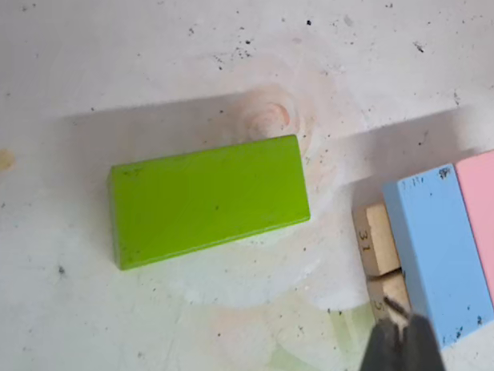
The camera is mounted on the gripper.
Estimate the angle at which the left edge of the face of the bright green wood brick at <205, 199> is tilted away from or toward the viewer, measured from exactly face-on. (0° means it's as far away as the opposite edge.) toward by 10 degrees
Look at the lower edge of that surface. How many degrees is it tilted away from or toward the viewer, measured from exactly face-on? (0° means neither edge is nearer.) toward by 4 degrees
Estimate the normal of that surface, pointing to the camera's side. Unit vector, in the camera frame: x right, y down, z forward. (0.24, -0.09, -0.97)
